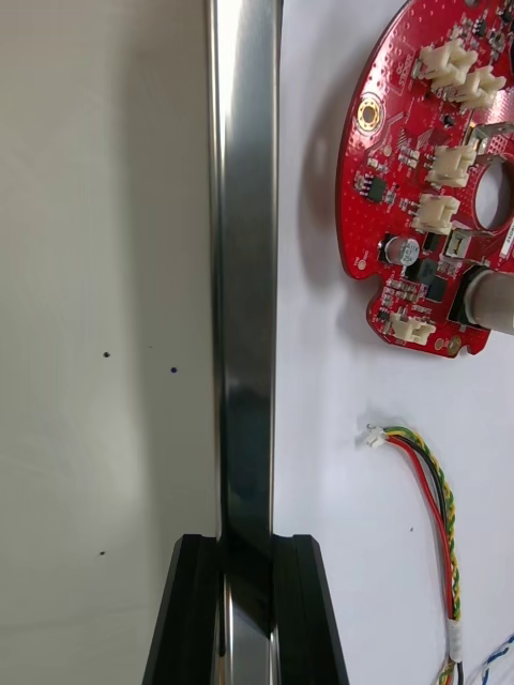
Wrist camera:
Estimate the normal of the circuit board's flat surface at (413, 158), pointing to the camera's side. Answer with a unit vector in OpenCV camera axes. [0.34, 0.27, -0.90]
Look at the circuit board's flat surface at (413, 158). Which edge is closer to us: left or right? left
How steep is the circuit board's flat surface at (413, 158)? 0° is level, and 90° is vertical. 3 degrees
